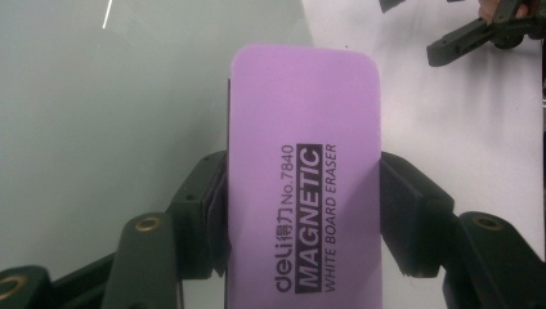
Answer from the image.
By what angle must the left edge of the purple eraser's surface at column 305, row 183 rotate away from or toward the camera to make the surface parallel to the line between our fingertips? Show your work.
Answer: Normal (right, down, forward): (0.13, -0.18, -0.97)
Line between the fingertips: (1.00, 0.01, 0.00)
Result: turn it 7° away from the camera
